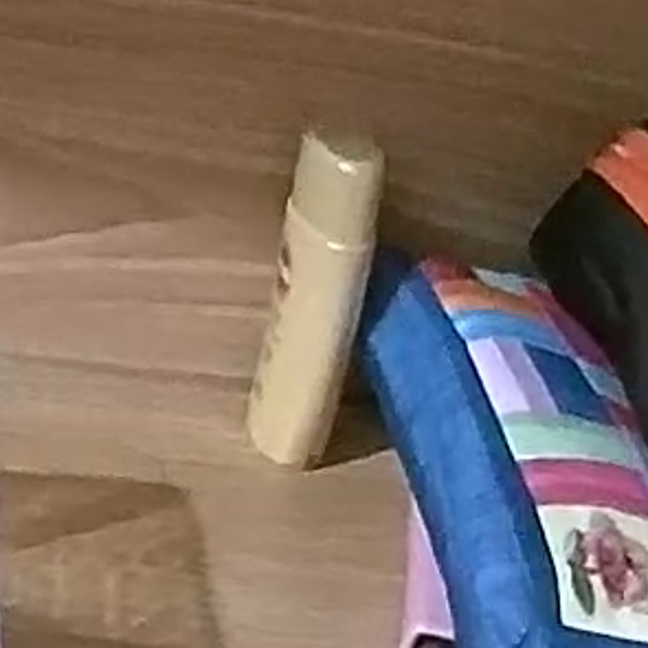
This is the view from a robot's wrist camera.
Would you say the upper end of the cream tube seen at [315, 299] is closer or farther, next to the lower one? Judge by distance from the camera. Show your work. Ends: upper [345, 134]; lower [277, 463]
Axis, lower to upper (right, down, forward): (0.21, -0.88, -0.42)
Result: Closer
